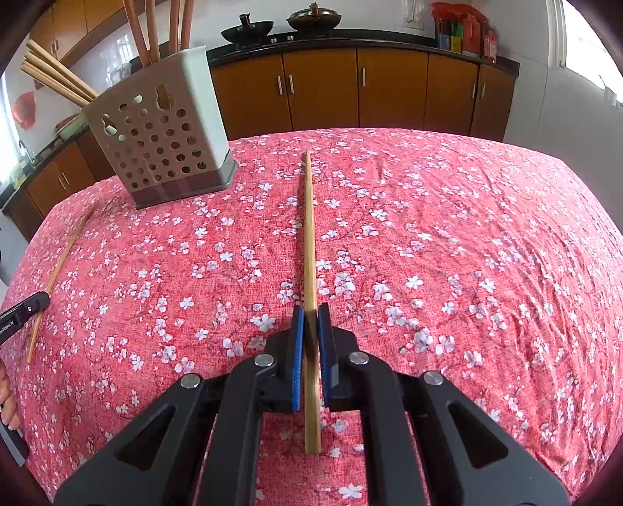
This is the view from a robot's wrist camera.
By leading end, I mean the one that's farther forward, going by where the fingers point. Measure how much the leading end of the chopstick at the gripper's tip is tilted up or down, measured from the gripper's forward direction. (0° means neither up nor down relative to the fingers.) up by 35°
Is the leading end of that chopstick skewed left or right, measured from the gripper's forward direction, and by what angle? left by 1°
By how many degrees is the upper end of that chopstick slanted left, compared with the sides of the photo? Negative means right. 1
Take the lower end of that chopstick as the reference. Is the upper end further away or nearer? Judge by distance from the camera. further away
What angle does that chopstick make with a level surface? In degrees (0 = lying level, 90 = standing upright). 0°
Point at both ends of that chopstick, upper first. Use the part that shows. x=308, y=149 and x=313, y=454
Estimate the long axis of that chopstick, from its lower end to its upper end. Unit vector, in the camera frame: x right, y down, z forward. (-0.01, -0.77, 0.64)
